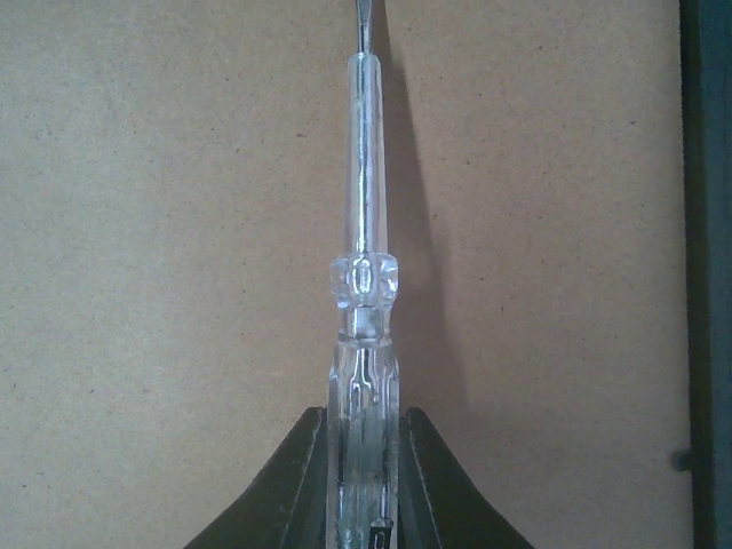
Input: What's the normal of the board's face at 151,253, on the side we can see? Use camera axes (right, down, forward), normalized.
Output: x=-0.06, y=0.16, z=-0.99
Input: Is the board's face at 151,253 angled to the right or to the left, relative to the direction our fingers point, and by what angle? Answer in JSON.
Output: {"direction": "left", "degrees": 3}
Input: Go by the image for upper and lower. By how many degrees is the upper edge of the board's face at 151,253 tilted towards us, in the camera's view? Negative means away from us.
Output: 8
